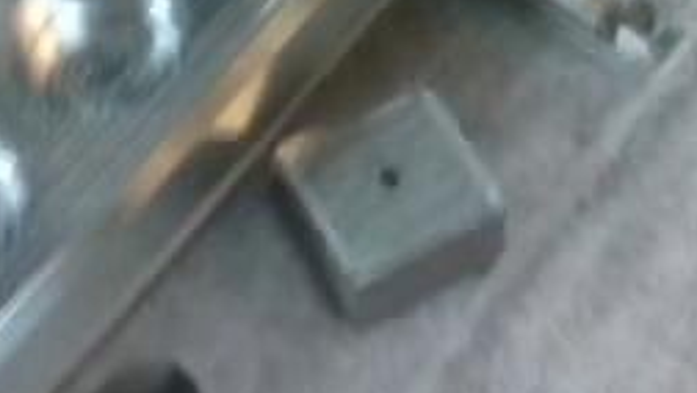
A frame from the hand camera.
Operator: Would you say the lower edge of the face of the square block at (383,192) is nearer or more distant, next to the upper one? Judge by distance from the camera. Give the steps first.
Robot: Normal (right, down, forward): x=-0.07, y=-0.44, z=-0.89
Result: Nearer.
